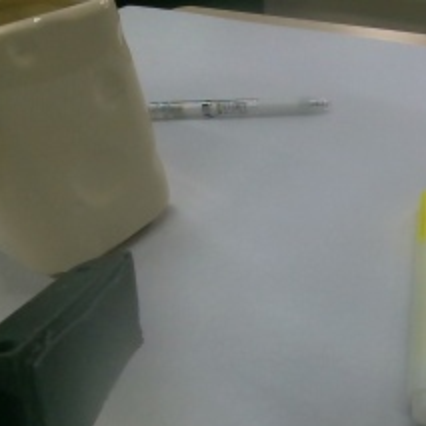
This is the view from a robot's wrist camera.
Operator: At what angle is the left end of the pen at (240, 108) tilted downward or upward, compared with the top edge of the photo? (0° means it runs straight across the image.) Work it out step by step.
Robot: Ends: left (149, 110); right (328, 107)
Result: 1 degree downward
